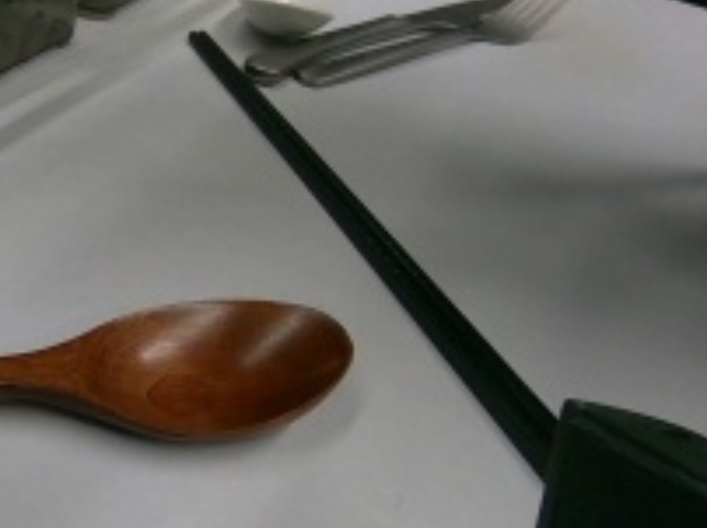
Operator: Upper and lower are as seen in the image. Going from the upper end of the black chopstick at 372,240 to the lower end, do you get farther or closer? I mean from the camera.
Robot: closer
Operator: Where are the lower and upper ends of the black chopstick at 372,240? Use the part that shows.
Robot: 560,461 and 194,33
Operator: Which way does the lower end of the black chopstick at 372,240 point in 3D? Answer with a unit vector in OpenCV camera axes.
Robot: (0.50, 0.64, -0.57)
